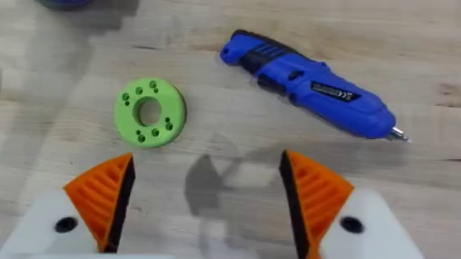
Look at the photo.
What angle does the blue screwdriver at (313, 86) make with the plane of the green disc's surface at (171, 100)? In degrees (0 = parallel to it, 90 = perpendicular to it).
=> 3°
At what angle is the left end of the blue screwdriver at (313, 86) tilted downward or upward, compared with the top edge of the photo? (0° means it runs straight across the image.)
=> Upward by 30°
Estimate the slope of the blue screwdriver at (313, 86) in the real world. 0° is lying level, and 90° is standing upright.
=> 3°
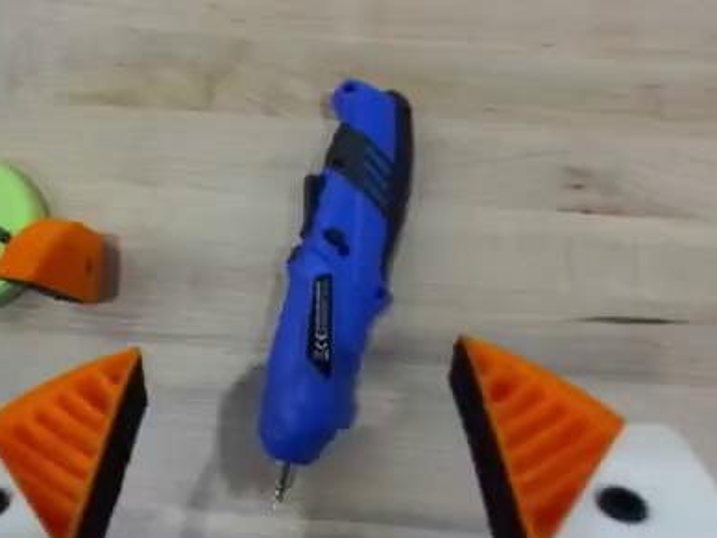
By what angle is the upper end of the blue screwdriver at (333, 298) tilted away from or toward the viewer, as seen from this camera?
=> Away from the viewer by 11°
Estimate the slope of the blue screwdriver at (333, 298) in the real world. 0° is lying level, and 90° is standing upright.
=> 3°
